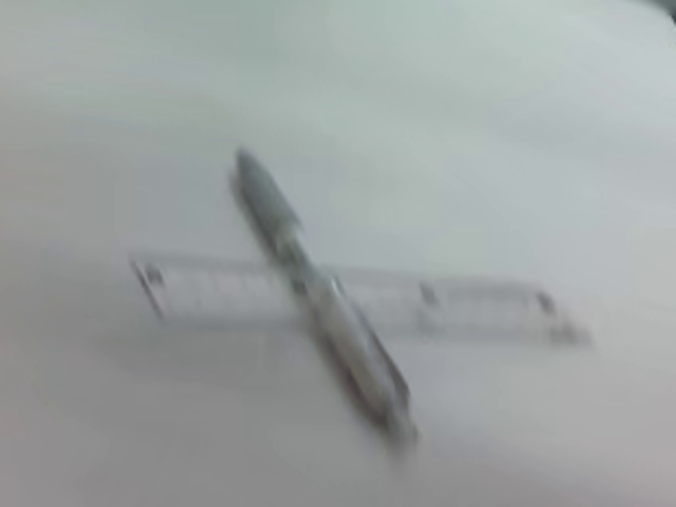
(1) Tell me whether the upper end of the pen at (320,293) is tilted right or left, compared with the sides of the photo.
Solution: Left
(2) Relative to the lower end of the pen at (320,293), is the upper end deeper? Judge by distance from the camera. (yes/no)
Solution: Yes
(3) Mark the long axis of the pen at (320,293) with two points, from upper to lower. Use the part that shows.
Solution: (234,156) and (412,439)
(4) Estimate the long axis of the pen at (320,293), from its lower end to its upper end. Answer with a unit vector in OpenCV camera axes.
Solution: (-0.38, -0.56, 0.73)
